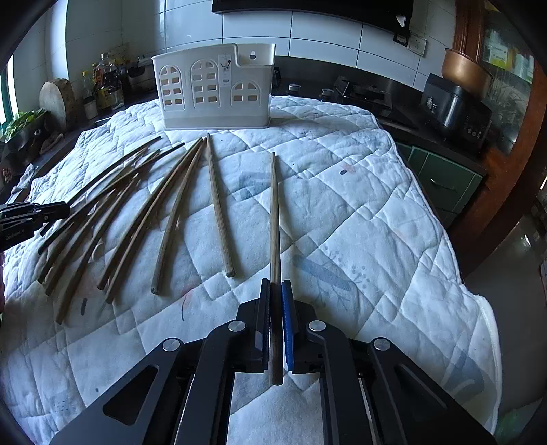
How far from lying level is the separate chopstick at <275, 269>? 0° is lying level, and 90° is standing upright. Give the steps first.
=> Ends: lower <277, 385>; upper <273, 152>
Axis, upper to lower (right, down, forward): [0.01, 0.66, -0.75]
Up: [0.05, -0.67, -0.74]
Result: 6 degrees
